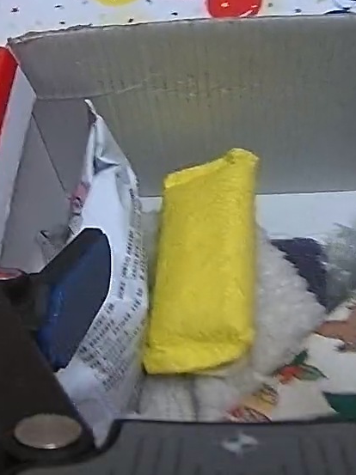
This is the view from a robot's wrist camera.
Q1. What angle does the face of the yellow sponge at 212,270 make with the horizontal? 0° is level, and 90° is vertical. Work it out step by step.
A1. Normal (right, down, forward): (-0.28, -0.48, -0.83)
Up: (-0.10, -0.46, -0.88)
Result: 11°.

